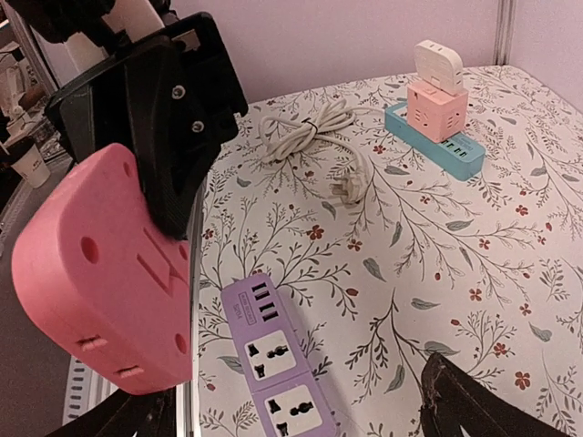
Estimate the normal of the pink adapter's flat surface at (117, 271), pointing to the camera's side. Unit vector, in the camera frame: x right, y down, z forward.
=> (0.93, -0.38, 0.00)
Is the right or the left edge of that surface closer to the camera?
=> The left edge
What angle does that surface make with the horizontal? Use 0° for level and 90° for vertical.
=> 86°
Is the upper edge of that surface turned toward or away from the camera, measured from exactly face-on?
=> Away from the camera
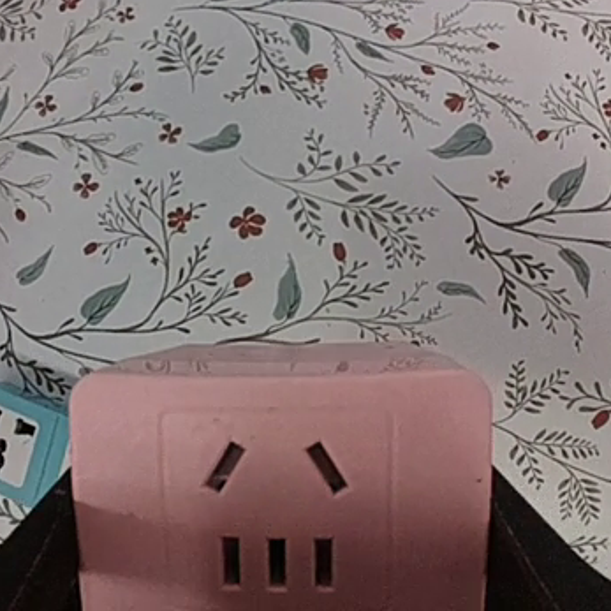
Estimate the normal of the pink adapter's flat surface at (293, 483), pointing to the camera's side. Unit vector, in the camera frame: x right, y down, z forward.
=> (-0.04, -0.05, -1.00)
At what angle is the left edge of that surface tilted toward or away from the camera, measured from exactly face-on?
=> 4° away from the camera
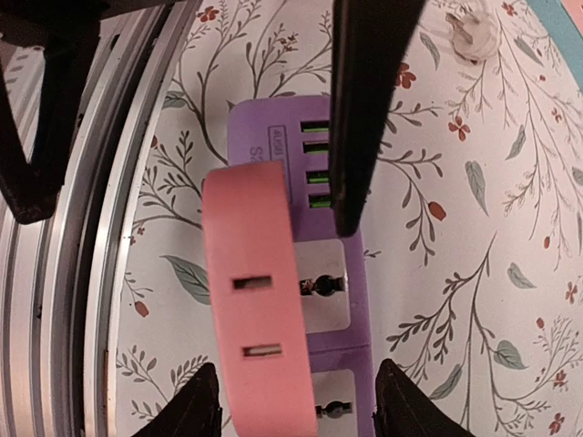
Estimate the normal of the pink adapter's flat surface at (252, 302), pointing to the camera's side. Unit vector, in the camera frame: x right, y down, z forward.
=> (0.01, -0.19, -0.98)
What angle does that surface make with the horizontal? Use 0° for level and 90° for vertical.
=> 1°
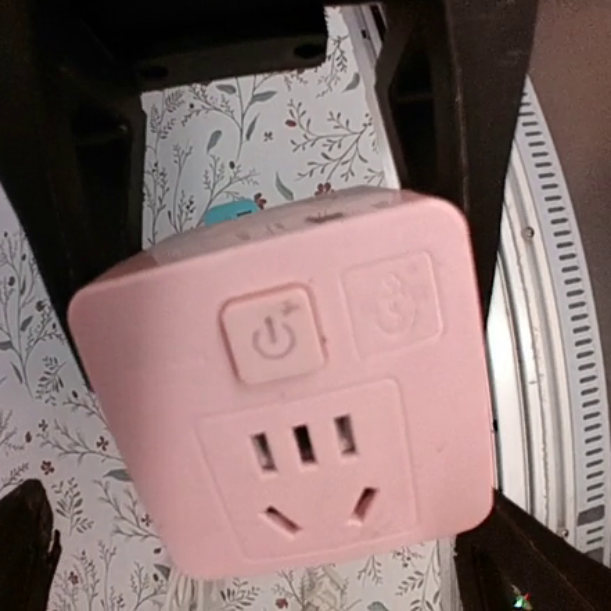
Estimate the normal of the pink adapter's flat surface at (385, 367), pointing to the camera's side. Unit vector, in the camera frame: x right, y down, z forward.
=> (0.04, 0.25, -0.97)
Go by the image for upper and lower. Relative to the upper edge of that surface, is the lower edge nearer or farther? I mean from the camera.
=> Farther
